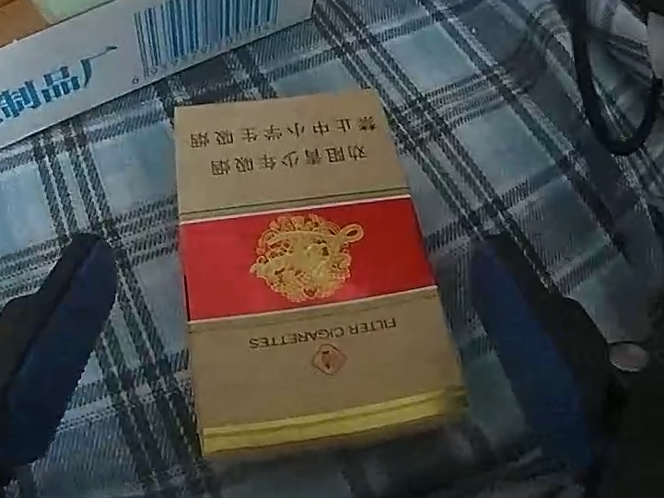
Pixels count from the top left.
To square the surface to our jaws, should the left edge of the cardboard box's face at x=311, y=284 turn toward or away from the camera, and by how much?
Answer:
turn it 1 degree away from the camera
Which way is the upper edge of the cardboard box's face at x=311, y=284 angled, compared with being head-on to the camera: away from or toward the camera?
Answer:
away
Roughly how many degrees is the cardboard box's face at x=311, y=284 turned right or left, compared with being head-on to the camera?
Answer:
4 degrees right
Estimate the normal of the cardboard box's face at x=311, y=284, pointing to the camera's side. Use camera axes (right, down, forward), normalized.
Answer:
x=0.09, y=-0.41, z=-0.91
